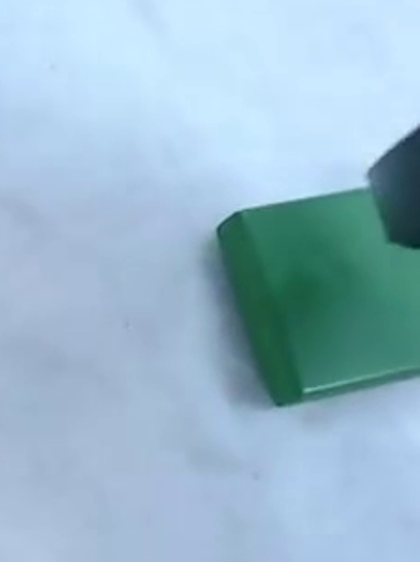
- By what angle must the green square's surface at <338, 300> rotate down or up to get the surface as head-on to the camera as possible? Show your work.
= Normal (right, down, forward): (0.47, -0.32, -0.82)
Result: turn it 21° down
